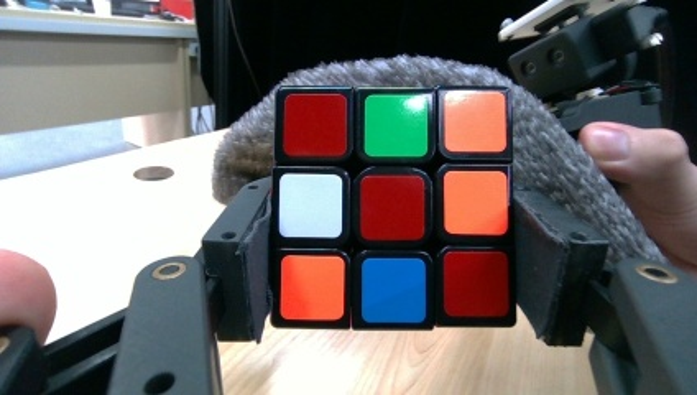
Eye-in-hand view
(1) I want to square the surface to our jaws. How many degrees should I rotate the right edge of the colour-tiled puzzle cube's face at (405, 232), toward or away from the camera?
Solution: Turn it 2° away from the camera
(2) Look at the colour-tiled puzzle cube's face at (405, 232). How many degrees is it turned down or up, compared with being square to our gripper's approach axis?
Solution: 20° up
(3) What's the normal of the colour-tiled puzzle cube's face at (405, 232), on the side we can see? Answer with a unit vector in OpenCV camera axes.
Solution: x=-0.04, y=-0.04, z=-1.00
